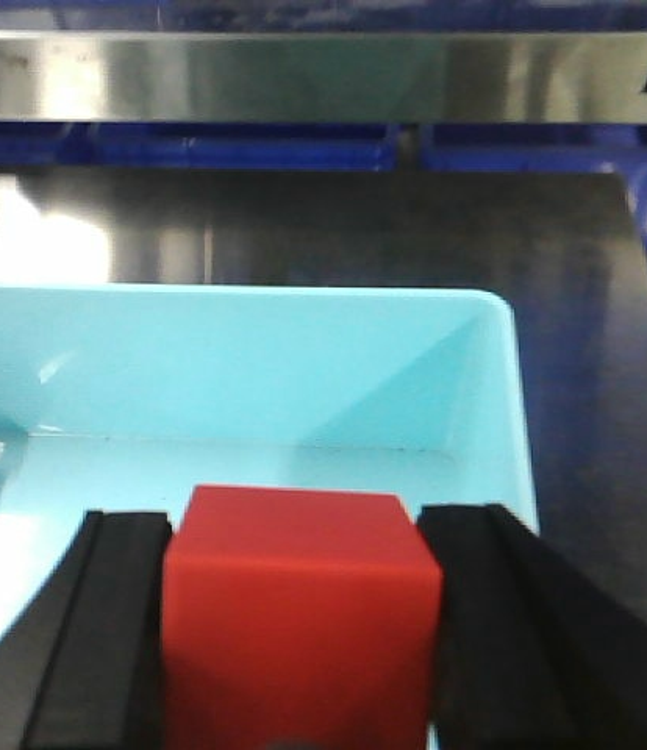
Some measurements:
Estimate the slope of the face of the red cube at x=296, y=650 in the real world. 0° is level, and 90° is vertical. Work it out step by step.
Normal (right, down, forward): [0.10, 0.31, -0.95]
Up: [-0.01, -0.67, -0.75]
Result: 60 degrees
